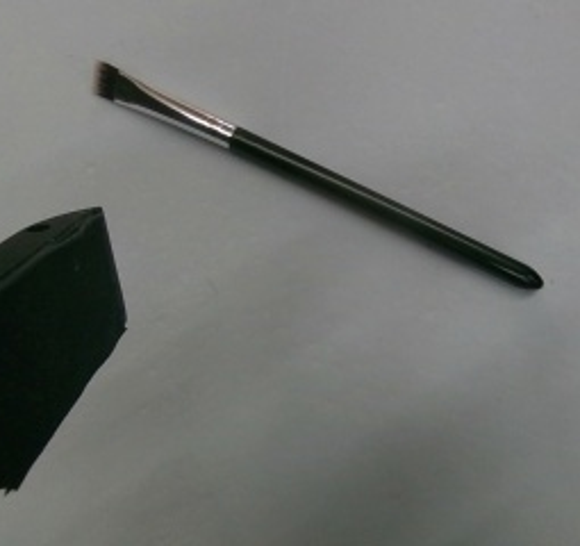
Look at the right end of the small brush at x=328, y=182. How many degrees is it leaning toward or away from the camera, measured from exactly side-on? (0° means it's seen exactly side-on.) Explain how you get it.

Ends: right x=543, y=282; left x=94, y=73
Axis, left to right (right, down, forward): x=0.89, y=0.43, z=-0.13
Result: 10 degrees toward the camera

